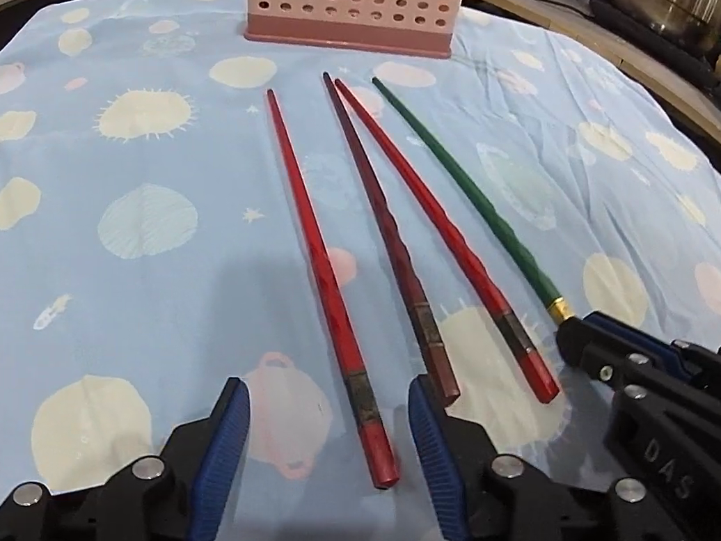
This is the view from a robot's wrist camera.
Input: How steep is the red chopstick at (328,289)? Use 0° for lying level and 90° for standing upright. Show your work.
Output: Ends: upper (268,90); lower (389,487)
Axis, lower to upper (right, down, forward): [-0.28, -0.75, 0.59]
Up: [0.16, -0.63, -0.76]
Result: 1 degree
